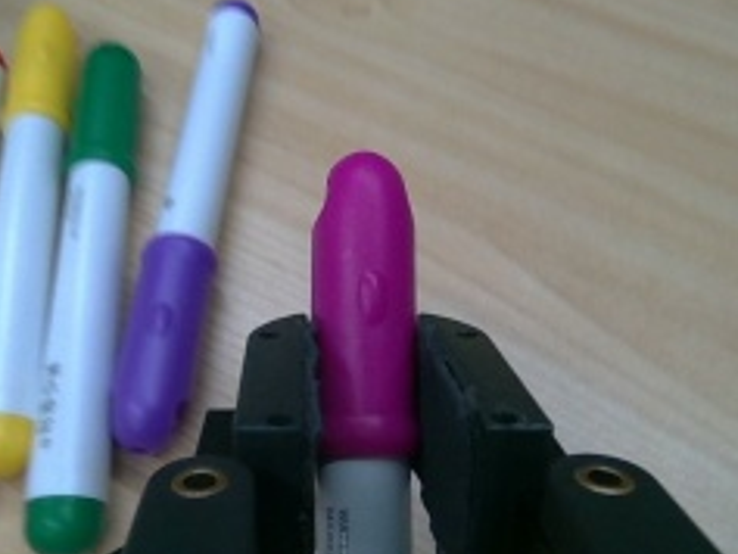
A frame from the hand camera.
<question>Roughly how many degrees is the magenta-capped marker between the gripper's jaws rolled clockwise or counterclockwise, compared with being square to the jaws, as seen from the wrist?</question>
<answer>2 degrees counterclockwise</answer>
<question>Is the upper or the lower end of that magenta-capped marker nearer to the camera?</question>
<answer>lower</answer>
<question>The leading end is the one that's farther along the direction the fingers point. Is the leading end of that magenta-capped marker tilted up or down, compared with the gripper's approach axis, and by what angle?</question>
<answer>52 degrees up</answer>
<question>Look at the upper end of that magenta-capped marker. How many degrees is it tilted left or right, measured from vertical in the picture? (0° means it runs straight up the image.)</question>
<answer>3 degrees left</answer>
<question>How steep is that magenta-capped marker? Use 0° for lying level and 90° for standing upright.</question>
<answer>9 degrees</answer>
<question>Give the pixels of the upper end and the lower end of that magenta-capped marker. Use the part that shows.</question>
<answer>(357, 154) and (373, 458)</answer>
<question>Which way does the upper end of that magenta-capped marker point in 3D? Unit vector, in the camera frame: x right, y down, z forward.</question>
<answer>[-0.05, -0.91, 0.41]</answer>
